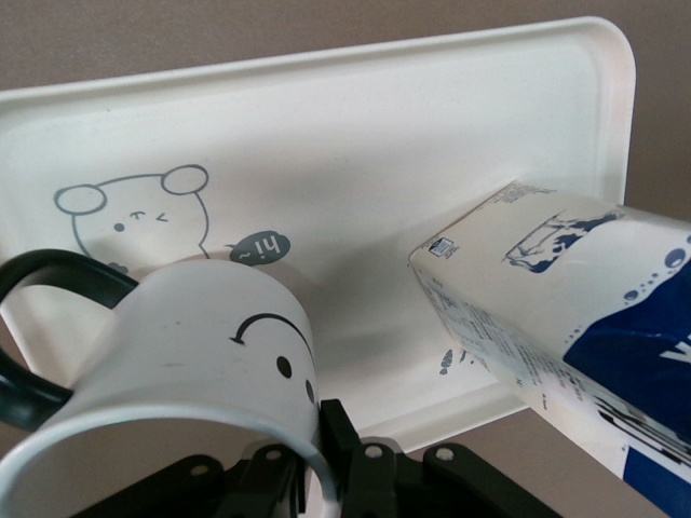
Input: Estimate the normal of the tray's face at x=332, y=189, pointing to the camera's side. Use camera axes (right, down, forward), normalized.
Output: x=0.27, y=0.31, z=-0.91
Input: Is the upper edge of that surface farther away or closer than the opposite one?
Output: Closer
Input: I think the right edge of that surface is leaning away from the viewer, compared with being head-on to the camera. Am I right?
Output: Yes
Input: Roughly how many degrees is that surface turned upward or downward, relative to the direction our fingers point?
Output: Down by 15 degrees
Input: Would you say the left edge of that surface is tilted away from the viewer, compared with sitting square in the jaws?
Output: No
